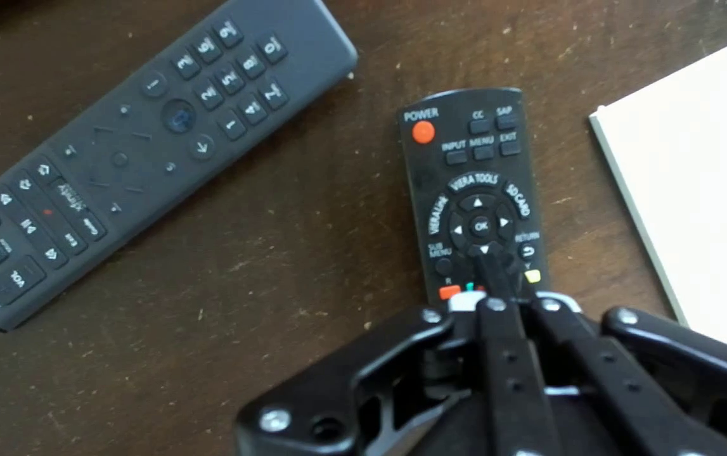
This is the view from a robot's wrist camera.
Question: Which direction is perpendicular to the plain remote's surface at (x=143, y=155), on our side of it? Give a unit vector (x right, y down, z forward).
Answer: (-0.06, 0.10, -0.99)

